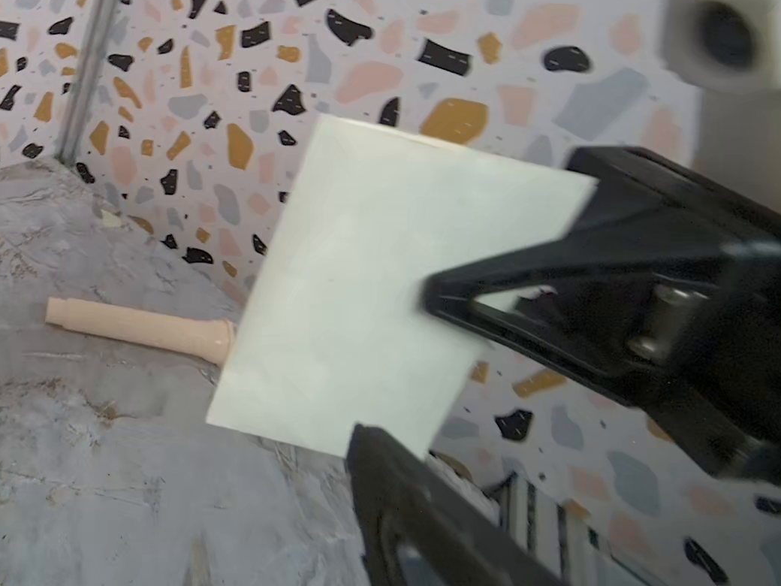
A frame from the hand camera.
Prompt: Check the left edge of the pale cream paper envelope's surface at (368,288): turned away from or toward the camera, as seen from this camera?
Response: Toward the camera

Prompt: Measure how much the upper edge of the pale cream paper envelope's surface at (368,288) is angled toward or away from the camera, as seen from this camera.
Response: Toward the camera by 33 degrees

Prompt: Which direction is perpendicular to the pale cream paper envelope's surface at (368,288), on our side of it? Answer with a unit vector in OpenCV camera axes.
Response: x=0.35, y=0.52, z=-0.78

